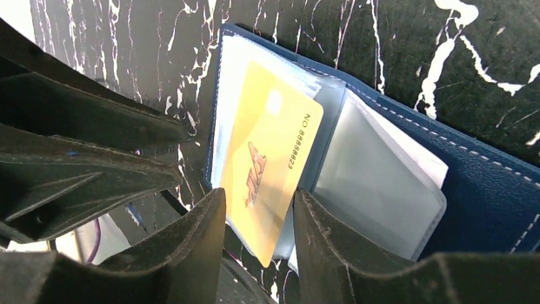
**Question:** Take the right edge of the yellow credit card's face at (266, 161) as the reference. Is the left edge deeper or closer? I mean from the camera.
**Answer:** Deeper

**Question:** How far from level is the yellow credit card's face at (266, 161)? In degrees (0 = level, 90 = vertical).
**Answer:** 8 degrees

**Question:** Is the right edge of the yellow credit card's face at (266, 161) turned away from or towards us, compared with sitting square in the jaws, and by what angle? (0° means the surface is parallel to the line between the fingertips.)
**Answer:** 53 degrees towards us

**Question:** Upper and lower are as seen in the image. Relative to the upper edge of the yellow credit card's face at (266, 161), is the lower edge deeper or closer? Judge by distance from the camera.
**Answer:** Deeper

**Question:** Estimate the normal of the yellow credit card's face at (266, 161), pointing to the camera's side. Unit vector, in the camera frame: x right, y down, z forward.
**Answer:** (-0.79, 0.11, -0.61)

